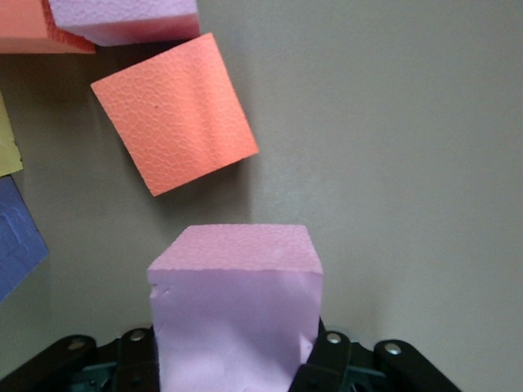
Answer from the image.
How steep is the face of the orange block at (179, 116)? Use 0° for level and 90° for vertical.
1 degree.
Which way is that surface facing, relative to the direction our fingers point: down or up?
Down.
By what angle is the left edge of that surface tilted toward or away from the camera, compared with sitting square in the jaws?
Toward by 8 degrees.
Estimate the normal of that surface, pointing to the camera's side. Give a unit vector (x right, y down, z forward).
(0.14, 0.30, -0.94)
